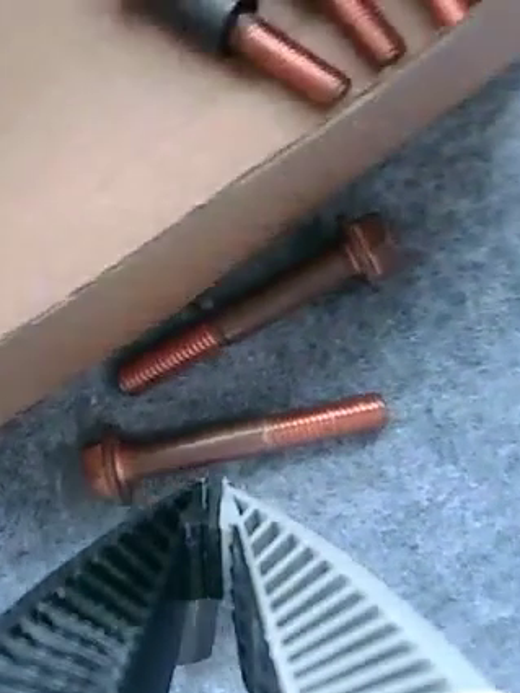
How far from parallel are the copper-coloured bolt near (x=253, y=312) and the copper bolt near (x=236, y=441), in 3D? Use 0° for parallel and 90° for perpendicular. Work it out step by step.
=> Ends: left (x=118, y=385); right (x=392, y=236)
Axis, right to left (right, down, forward): x=-0.87, y=0.46, z=0.15
Other ends: right (x=387, y=409); left (x=84, y=474)
Other axis, left to right: x=0.97, y=-0.22, z=-0.10
Result: 15 degrees
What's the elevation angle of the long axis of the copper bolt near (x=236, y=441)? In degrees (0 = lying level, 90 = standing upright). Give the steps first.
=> Ends: right (x=387, y=409); left (x=84, y=474)
Axis, left to right (right, down, forward): x=0.97, y=-0.22, z=-0.10
Up: x=-0.12, y=-0.06, z=-0.99
Result: 1 degree
